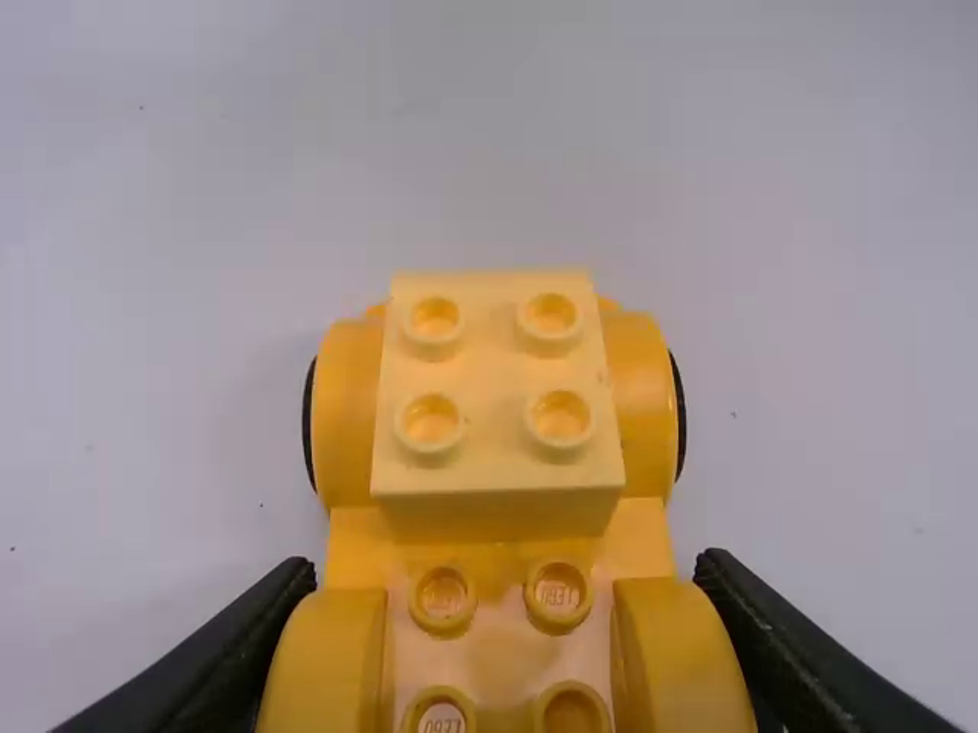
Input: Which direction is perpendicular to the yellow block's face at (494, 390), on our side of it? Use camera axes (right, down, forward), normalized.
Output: x=-0.01, y=-0.52, z=-0.85
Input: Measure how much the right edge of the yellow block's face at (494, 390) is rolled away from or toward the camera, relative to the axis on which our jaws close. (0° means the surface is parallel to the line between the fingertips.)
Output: 1° away
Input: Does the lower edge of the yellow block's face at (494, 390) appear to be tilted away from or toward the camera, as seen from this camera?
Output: Toward
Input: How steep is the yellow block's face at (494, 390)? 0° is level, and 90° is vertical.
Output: 0°
